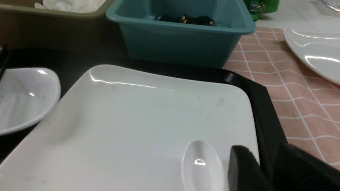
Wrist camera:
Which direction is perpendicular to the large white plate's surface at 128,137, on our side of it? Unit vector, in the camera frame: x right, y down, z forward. x=0.07, y=-0.75, z=-0.66
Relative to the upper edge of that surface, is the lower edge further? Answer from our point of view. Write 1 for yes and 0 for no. 0
